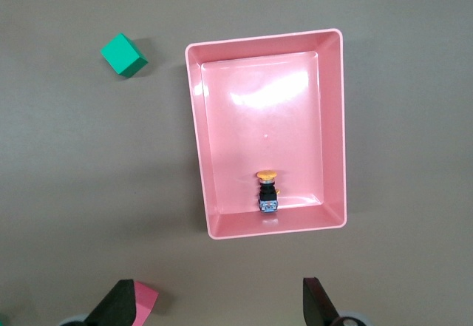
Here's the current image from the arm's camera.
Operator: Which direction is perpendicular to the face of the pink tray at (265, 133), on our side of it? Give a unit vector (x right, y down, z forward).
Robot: [-0.02, 0.17, -0.98]
